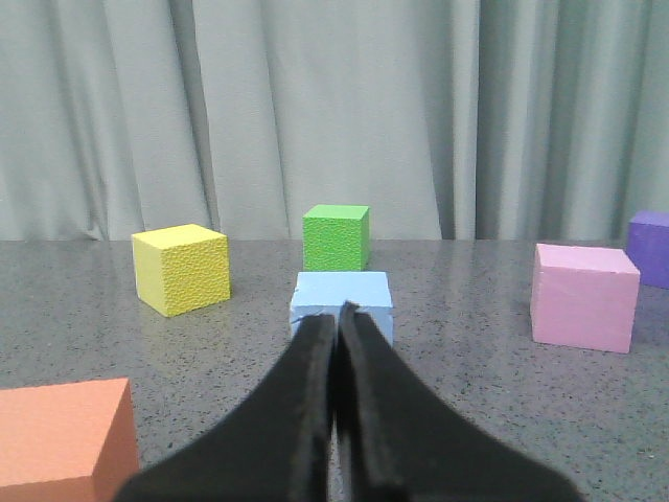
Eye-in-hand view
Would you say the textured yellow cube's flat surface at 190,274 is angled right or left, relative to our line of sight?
Right.
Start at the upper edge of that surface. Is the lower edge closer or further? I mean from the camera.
Further.
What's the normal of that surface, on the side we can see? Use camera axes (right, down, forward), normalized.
x=0.66, y=0.23, z=-0.72
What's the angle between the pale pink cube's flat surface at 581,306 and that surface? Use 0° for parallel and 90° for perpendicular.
60°.
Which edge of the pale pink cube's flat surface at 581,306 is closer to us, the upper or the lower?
The upper edge.
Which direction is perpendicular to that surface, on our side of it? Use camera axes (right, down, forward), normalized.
x=-0.32, y=0.27, z=-0.91
